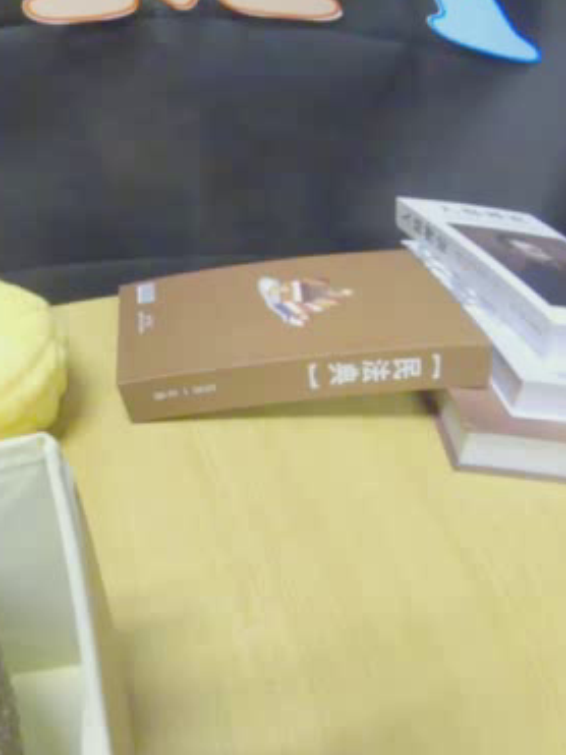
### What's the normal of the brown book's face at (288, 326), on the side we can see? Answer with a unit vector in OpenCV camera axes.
(-0.10, -0.78, -0.61)

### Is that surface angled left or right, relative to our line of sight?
left

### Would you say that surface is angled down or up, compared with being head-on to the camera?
up

